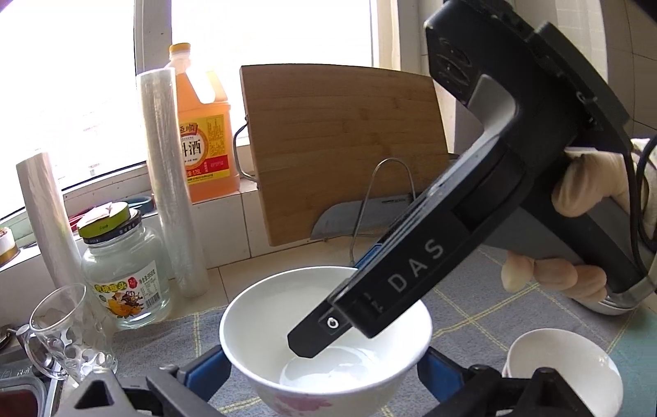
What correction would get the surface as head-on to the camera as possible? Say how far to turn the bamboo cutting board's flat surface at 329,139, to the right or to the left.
Turn it 28° left

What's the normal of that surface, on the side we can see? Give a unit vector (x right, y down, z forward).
(0.45, -0.04, -0.89)

